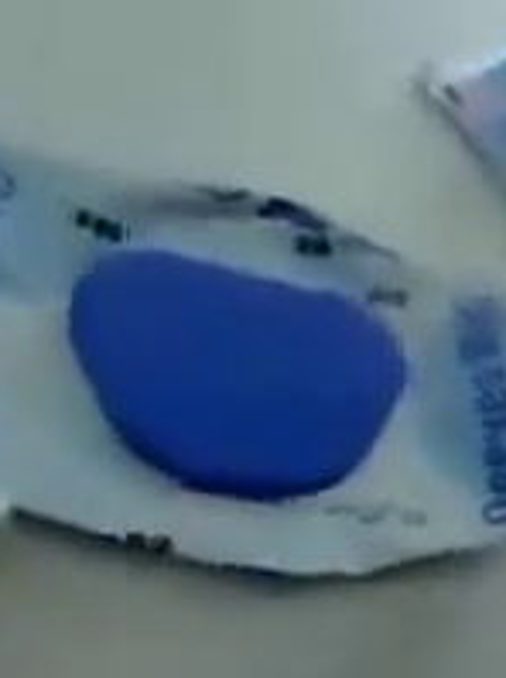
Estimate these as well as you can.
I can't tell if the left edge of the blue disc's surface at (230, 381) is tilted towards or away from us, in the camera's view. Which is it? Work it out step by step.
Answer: Normal (right, down, forward): (0.39, -0.36, -0.85)
Result: Towards.
